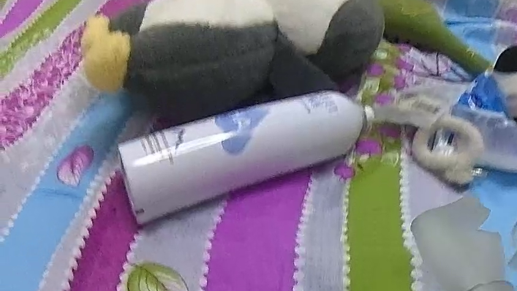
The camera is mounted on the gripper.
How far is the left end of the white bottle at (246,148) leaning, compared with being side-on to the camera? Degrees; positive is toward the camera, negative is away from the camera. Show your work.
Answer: Ends: left (126,188); right (371,114)
Axis, right to left (right, down, forward): x=-0.89, y=0.24, z=-0.38
Result: 23
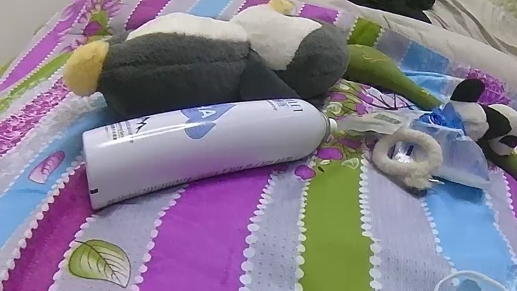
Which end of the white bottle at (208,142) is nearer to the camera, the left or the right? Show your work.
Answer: Ends: left (86,177); right (335,122)
Axis, right to left (right, down, forward): x=-0.88, y=0.13, z=-0.46
Result: Left.
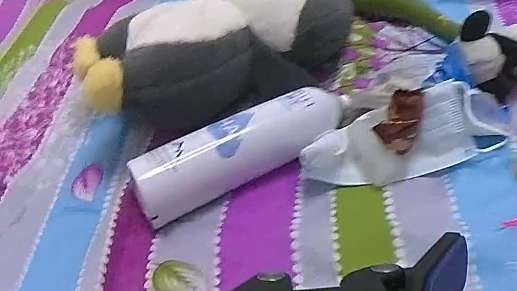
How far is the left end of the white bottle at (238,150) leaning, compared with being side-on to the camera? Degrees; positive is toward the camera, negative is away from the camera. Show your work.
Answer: Ends: left (139,204); right (341,100)
Axis, right to left (right, down, forward): x=-0.85, y=0.40, z=-0.34
Result: 19
